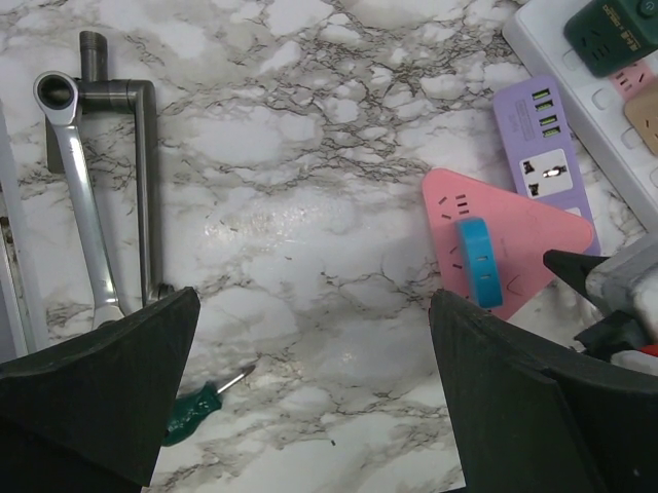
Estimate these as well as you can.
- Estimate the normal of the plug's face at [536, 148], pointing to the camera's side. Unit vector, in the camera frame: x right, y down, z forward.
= x=-0.33, y=0.14, z=-0.93
